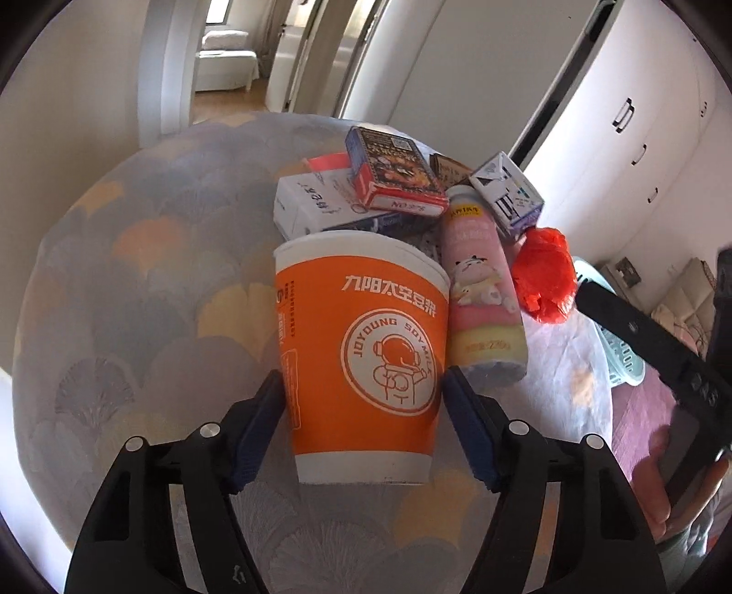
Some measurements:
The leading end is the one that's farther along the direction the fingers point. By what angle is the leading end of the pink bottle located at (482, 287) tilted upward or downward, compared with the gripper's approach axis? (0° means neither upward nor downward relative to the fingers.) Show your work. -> Ends: upper (457, 185); lower (496, 390)
Axis, lower to upper (right, down, forward): [0.10, -0.80, 0.60]
Fingers: [-0.01, -0.25, 0.97]
Result: up by 39 deg
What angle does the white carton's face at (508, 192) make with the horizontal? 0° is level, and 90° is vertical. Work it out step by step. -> Normal (right, down, forward): [-0.53, 0.11, -0.84]
Up: [0.32, -0.56, -0.77]
Result: 66 deg
